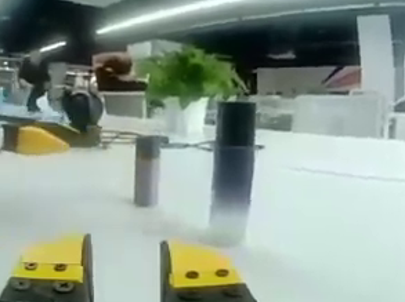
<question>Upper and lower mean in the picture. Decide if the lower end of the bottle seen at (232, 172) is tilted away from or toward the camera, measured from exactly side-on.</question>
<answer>away</answer>
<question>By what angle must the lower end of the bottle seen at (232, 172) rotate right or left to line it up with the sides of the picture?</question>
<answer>turn it 6° right</answer>
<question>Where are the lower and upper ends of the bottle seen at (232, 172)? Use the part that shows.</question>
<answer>(223, 242) and (237, 100)</answer>
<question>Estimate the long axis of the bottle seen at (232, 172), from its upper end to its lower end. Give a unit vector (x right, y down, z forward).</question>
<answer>[-0.06, 0.98, 0.17]</answer>
